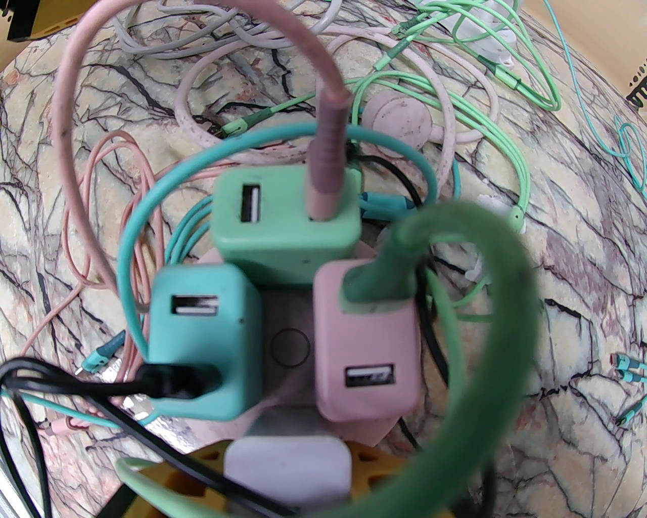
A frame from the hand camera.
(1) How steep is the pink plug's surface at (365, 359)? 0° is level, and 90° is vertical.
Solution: 4 degrees
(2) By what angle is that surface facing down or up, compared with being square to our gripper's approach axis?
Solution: up by 42 degrees
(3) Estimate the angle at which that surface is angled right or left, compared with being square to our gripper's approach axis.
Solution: left by 8 degrees
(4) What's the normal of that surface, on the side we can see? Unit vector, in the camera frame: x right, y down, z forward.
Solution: (-0.01, -0.26, -0.96)
